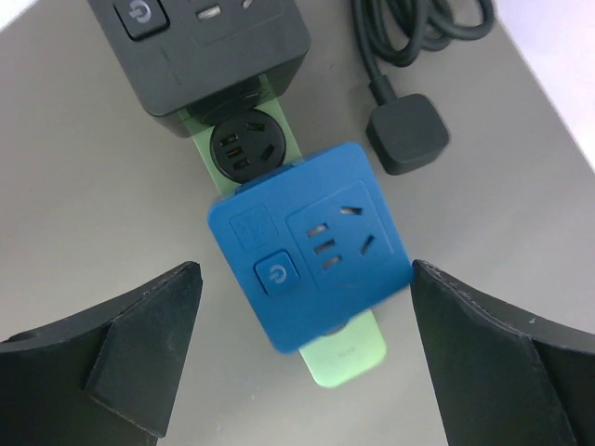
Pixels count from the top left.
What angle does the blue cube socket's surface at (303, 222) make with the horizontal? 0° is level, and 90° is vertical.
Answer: 2 deg
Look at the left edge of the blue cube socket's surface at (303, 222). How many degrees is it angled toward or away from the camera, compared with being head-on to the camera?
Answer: toward by 8 deg
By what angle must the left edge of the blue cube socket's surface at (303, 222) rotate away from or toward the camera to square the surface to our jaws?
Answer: turn it away from the camera by 9 deg
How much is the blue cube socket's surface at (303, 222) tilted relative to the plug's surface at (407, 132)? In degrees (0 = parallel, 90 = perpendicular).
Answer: 16 deg
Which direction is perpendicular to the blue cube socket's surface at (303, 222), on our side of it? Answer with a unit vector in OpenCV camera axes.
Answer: x=0.13, y=0.11, z=-0.99
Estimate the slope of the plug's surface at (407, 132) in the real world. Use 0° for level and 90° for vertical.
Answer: 16 deg
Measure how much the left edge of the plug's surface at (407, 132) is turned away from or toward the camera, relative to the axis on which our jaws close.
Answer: toward by 1 deg
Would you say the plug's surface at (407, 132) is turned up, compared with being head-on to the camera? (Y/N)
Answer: Y
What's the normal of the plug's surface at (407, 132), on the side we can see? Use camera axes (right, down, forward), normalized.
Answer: x=-0.01, y=-0.13, z=-0.99
